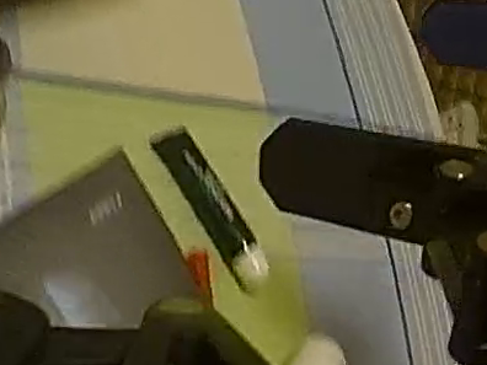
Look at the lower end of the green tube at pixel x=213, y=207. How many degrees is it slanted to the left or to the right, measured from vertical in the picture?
Right by 31 degrees.

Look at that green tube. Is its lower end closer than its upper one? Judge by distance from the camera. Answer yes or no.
Yes.

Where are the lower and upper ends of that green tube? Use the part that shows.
x=259, y=288 and x=164, y=129

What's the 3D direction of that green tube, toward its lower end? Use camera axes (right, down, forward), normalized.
(0.57, 0.79, -0.22)

